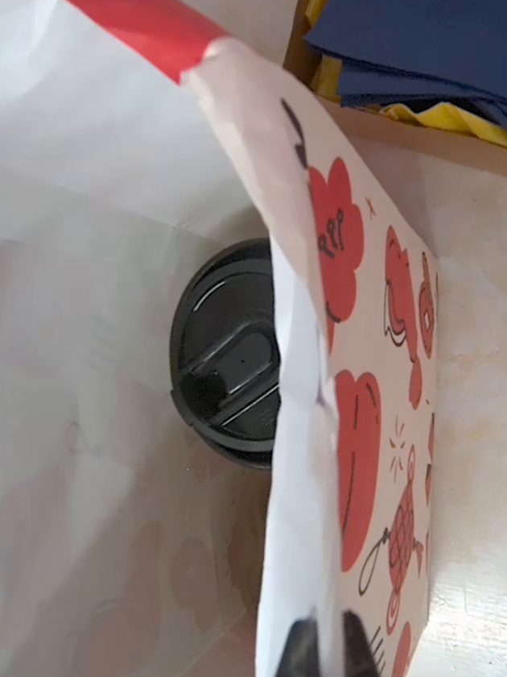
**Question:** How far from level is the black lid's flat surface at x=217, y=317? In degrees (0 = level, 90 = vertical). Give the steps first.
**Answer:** Normal (right, down, forward): (-0.48, -0.01, -0.87)
Up: (-0.44, -0.01, -0.90)
Result: 3°

